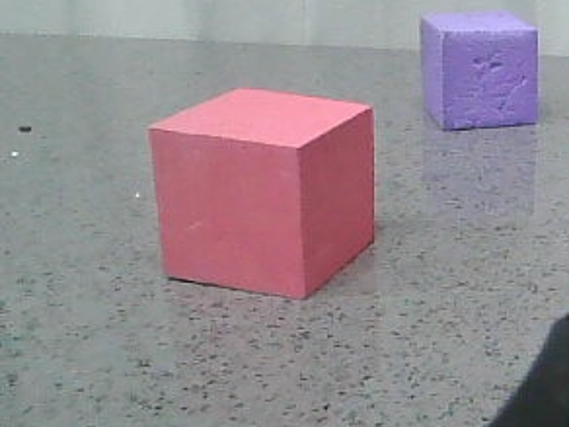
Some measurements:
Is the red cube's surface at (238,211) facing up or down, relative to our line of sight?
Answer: down
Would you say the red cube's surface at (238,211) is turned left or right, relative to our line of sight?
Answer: left
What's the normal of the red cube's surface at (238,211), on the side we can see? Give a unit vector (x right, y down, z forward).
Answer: (-0.51, 0.35, -0.79)
